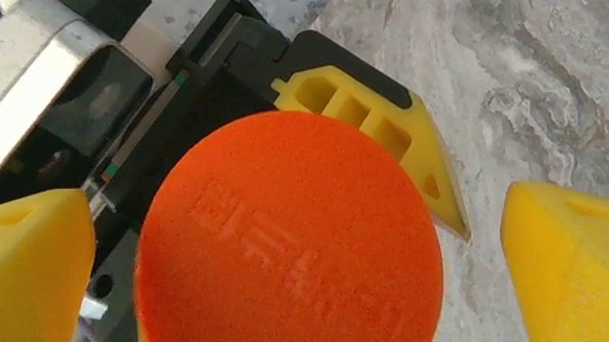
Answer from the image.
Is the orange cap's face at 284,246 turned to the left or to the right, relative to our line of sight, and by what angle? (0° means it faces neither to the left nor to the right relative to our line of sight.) To the left by 2°
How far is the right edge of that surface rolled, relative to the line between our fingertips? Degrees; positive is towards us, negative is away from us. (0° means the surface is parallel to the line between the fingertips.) 1
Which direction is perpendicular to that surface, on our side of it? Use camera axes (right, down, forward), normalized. [-0.01, -0.20, -0.98]
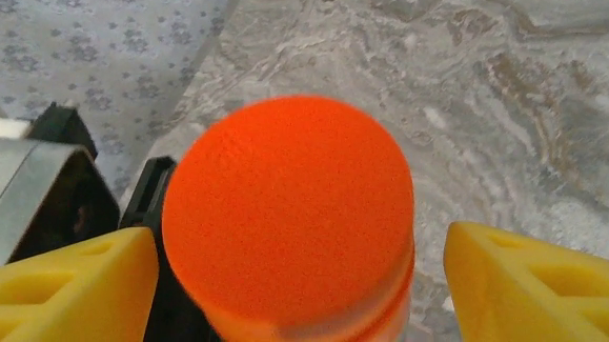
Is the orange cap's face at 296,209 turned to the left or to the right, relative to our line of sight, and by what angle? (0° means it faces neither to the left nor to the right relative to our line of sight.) To the left by 4°
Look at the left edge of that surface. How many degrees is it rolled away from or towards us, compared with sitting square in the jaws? Away from us by 3°
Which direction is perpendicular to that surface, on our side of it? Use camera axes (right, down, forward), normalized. [-0.05, -0.49, -0.87]
